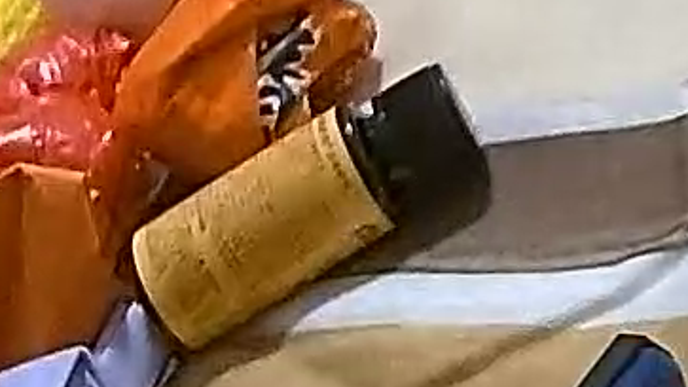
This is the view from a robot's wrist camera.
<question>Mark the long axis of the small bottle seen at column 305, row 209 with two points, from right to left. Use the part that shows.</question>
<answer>column 466, row 117 and column 148, row 303</answer>
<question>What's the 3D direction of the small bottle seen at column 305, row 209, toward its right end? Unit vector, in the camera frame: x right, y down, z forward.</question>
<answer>x=0.86, y=-0.47, z=-0.20</answer>
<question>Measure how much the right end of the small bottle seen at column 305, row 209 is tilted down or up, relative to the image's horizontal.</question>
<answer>up by 30°</answer>
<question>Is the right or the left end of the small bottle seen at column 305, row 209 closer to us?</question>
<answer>the right end</answer>
